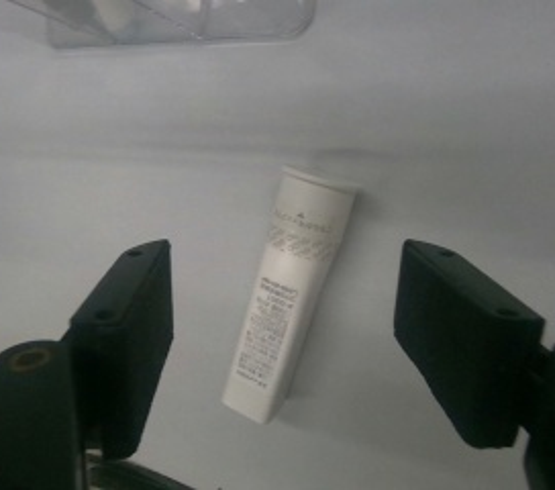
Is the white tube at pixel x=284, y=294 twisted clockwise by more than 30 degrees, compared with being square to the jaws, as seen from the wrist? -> No.
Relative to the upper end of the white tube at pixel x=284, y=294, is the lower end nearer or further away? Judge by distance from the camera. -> Further away.
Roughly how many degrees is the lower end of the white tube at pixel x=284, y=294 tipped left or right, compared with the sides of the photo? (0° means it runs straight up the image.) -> 16 degrees left.
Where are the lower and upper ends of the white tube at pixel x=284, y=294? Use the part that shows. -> x=247, y=417 and x=319, y=175
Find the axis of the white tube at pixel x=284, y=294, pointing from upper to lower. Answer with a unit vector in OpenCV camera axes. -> (-0.26, 0.93, 0.27)
